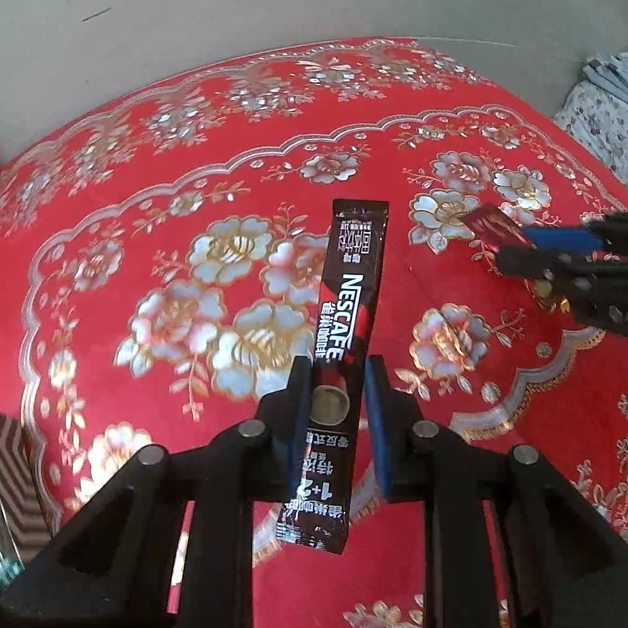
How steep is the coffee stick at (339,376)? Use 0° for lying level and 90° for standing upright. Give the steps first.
Ends: lower (316,551); upper (360,198)
Axis, upper to lower (right, down, forward): [-0.15, 0.91, -0.38]
Up: [-0.04, -0.46, -0.89]
Result: 5 deg
